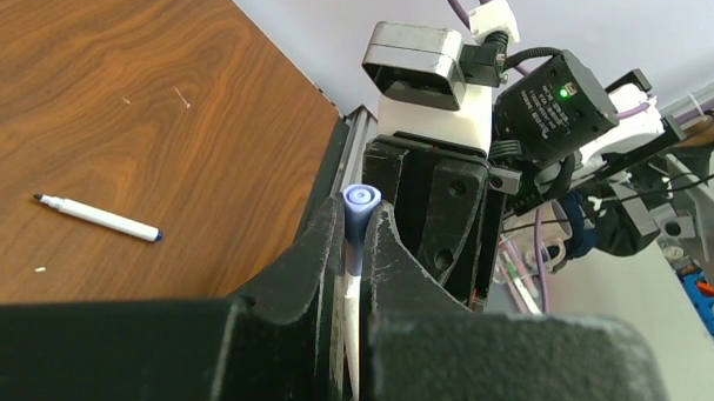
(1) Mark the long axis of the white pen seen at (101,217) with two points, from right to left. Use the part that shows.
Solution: (161,237) and (33,195)
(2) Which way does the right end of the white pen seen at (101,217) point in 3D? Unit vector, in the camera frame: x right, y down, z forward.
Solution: [0.69, 0.35, 0.64]
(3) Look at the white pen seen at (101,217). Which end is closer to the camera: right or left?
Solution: The left end.
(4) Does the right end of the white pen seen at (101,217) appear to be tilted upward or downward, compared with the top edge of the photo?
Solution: Downward.
